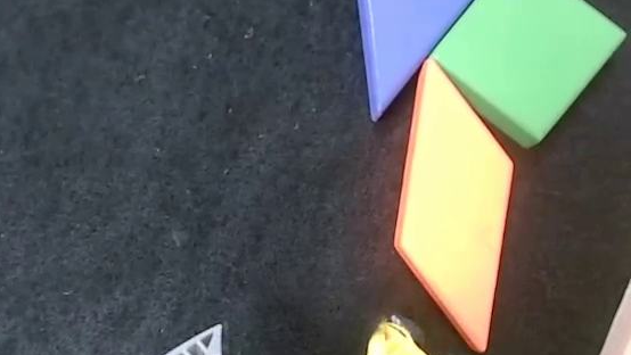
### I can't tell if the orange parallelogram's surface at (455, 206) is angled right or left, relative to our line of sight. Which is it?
right

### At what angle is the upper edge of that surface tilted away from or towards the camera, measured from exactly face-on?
away by 8°

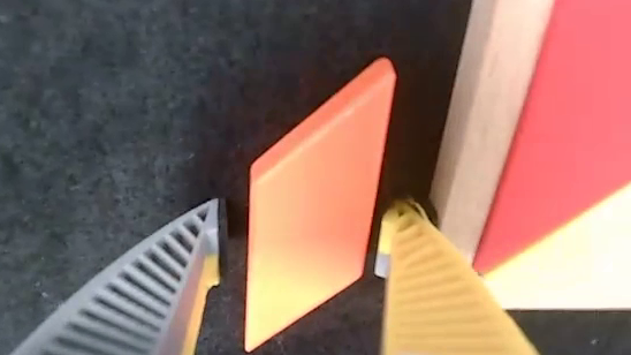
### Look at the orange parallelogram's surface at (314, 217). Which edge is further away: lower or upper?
lower

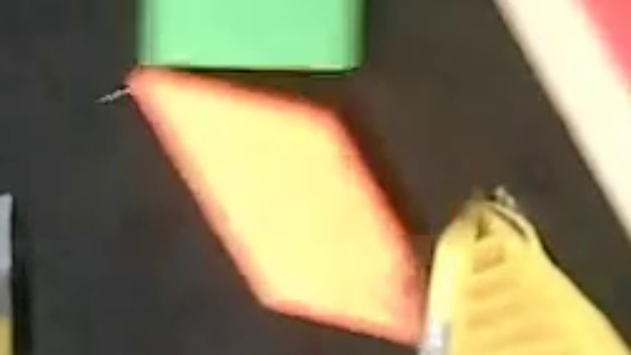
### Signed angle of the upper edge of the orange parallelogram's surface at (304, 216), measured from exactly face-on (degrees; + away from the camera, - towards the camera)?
-11

